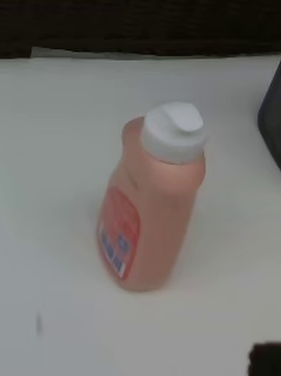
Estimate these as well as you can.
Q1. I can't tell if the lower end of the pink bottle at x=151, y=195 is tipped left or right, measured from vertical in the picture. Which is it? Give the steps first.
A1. Ends: lower x=127, y=289; upper x=175, y=100
Result: Left

